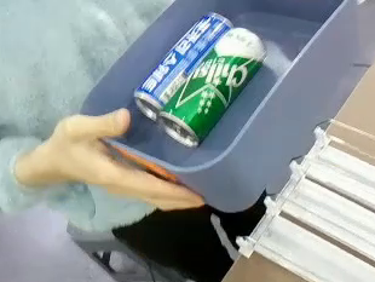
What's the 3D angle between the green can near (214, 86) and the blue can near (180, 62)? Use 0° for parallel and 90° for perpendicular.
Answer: 1°
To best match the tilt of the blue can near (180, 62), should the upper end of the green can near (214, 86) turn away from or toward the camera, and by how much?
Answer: turn it away from the camera by 1°
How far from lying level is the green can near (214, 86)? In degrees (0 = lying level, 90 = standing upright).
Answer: 4°
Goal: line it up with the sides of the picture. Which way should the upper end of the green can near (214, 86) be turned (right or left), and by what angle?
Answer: turn it left by 37°
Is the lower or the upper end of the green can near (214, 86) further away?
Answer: the upper end
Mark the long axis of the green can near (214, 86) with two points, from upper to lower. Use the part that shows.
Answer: (255, 34) and (175, 139)
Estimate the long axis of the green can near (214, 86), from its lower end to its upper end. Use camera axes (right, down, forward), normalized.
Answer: (0.55, -0.80, 0.24)
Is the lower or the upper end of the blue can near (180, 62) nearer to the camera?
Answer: the lower end
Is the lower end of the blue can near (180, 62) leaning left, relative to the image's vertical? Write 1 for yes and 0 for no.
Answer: 1
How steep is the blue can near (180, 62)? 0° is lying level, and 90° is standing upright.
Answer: 3°
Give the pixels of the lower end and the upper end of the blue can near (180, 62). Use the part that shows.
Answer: (141, 112) and (221, 14)
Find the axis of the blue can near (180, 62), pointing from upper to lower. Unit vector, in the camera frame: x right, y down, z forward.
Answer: (-0.56, 0.79, -0.26)
